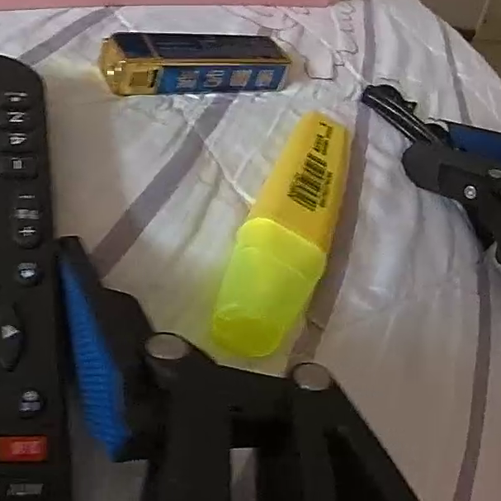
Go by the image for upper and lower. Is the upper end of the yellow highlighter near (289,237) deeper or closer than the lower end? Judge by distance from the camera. Deeper.
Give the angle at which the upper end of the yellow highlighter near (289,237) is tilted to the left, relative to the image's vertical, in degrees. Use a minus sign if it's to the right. -22
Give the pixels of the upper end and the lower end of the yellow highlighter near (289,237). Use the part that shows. (329,116) and (235,353)
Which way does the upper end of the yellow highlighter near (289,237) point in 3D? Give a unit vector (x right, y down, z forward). (0.31, -0.61, 0.73)
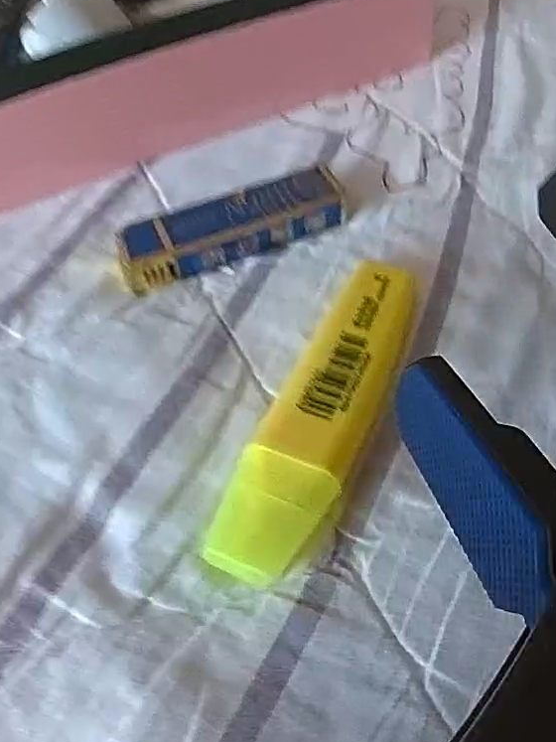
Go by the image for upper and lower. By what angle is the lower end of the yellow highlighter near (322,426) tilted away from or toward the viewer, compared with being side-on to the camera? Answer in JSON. {"direction": "toward", "degrees": 32}
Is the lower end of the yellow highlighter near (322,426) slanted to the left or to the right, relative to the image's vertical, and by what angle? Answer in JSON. {"direction": "left", "degrees": 26}
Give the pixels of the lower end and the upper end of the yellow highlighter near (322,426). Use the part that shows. (237,581) and (394,263)
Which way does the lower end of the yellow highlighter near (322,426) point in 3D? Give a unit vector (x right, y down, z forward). (-0.41, 0.74, -0.53)
